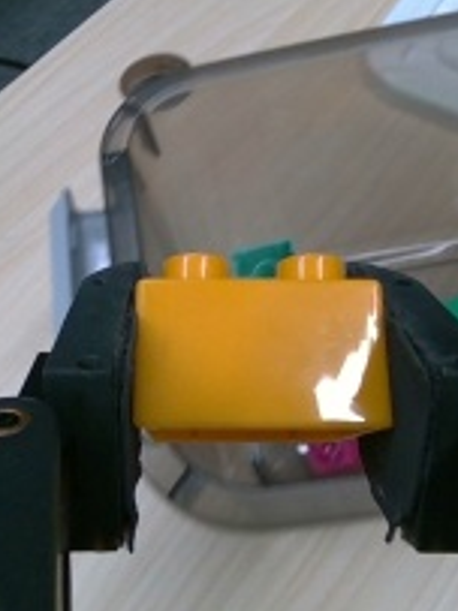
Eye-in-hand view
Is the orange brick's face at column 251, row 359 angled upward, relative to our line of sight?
yes

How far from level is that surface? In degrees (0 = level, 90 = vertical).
15 degrees

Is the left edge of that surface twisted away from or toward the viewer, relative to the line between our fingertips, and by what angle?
0 degrees

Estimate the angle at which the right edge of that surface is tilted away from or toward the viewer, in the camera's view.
away by 5 degrees

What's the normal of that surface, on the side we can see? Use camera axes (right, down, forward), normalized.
x=0.06, y=-0.26, z=-0.96

